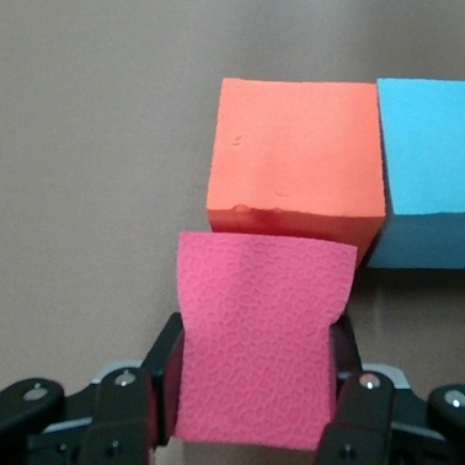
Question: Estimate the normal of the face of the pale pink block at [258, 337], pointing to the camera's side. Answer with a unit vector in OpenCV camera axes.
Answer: [-0.07, -0.32, -0.95]

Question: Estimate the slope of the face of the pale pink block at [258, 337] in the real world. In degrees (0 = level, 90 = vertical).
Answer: 4°

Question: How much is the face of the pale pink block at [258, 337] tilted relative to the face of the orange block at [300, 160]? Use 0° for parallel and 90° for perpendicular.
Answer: 5°

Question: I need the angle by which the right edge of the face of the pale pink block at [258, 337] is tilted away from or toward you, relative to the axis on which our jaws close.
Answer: 3° away

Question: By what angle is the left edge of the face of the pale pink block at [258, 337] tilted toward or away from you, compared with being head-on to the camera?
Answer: 1° away

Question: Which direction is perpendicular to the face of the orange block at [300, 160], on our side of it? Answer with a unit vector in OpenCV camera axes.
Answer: [-0.07, -0.40, -0.91]

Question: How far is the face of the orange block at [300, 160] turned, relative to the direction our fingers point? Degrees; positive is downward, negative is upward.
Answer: -35

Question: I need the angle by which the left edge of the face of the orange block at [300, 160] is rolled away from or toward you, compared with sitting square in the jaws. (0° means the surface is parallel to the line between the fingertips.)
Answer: 3° toward

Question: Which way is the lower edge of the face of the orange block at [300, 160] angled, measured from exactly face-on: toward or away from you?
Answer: toward

